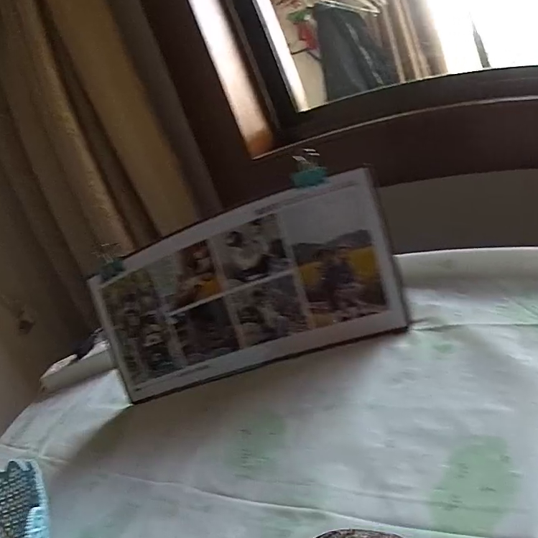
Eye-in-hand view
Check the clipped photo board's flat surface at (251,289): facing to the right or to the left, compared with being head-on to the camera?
Left.
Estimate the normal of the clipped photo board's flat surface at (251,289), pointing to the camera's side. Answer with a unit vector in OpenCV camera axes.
(-0.30, 0.05, -0.95)
